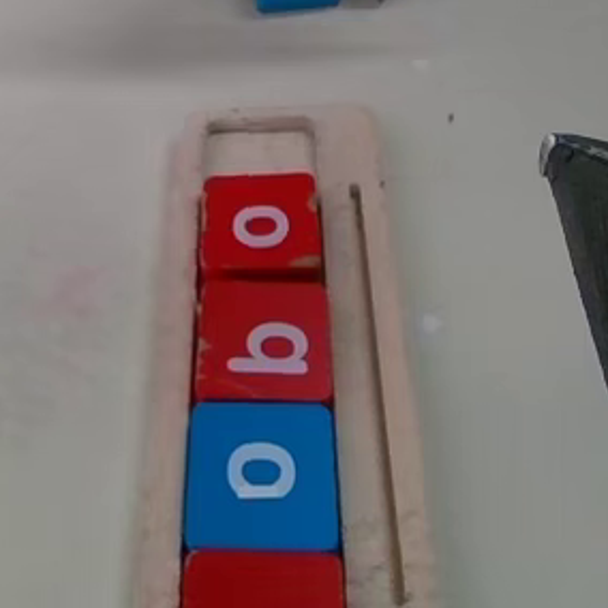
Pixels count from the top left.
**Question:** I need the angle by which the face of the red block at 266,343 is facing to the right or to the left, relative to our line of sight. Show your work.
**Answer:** Normal (right, down, forward): [-0.01, -0.50, -0.86]
Result: Left by 3 degrees

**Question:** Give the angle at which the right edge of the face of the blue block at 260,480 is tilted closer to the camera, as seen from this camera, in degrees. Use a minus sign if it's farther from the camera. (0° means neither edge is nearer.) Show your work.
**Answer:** Normal (right, down, forward): [0.00, -0.53, -0.85]
Result: 3

